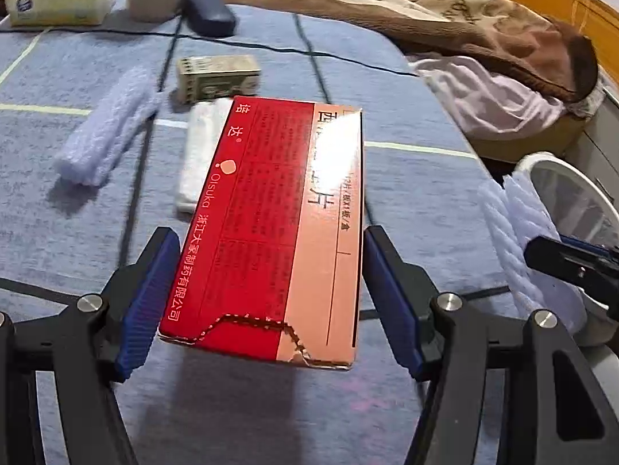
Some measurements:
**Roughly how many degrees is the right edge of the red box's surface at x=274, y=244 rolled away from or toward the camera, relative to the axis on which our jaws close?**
4 degrees toward

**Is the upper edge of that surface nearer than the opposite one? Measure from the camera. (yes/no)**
no

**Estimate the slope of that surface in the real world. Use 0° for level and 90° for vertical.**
17 degrees

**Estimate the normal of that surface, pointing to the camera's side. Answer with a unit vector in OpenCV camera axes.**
x=0.03, y=-0.47, z=-0.88

